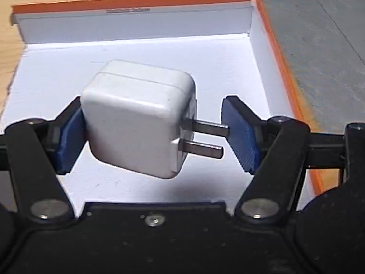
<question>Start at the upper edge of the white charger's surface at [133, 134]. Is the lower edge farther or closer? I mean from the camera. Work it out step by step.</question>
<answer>Normal (right, down, forward): (-0.25, 0.65, -0.71)
Result: Farther</answer>
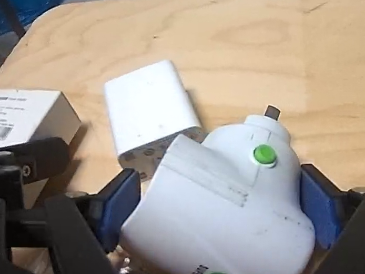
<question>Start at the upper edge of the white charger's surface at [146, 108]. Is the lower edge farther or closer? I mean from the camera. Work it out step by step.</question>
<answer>Normal (right, down, forward): (-0.24, -0.59, -0.77)
Result: Closer</answer>
